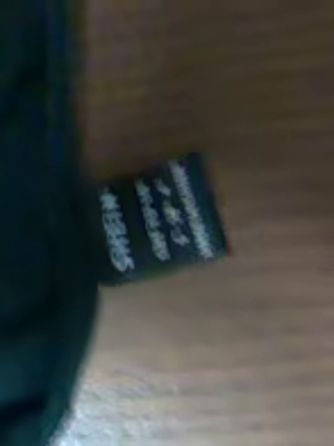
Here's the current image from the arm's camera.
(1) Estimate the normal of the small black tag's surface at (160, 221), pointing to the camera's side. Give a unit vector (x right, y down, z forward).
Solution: (0.10, -0.03, -0.99)
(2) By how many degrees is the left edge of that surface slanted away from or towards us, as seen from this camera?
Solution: Towards by 5°
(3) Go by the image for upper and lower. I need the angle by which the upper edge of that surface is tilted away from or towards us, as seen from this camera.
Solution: Away by 2°
